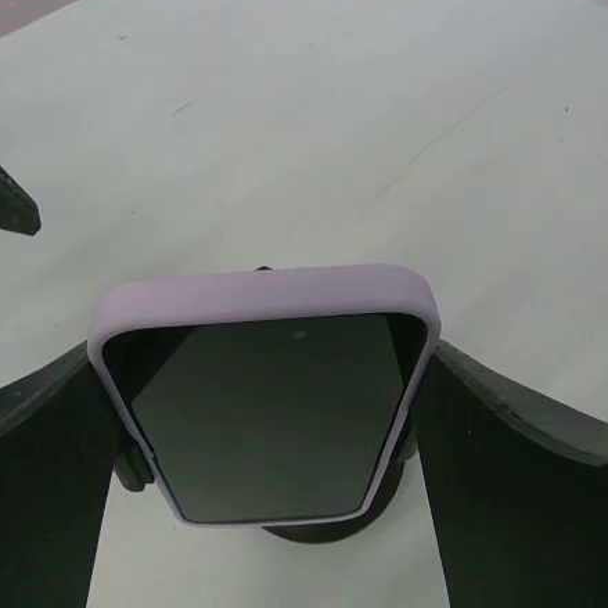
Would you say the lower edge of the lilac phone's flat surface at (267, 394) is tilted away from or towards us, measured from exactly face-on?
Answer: Away from us
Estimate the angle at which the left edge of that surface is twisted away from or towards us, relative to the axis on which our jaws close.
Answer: Towards us by 3°
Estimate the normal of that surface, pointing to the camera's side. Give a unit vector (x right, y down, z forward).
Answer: (0.09, 0.78, -0.61)
